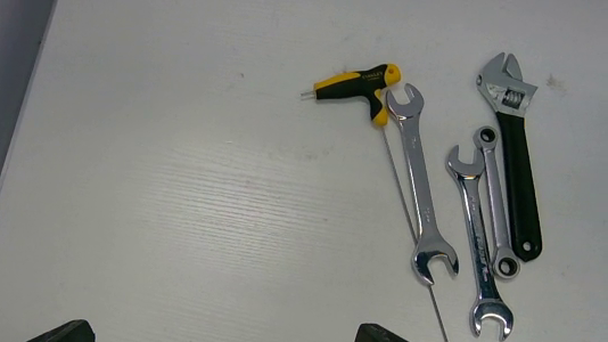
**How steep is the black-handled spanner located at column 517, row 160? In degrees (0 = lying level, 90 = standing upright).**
1°

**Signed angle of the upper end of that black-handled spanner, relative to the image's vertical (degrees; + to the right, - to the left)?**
-7

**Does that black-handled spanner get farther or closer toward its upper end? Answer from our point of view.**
farther

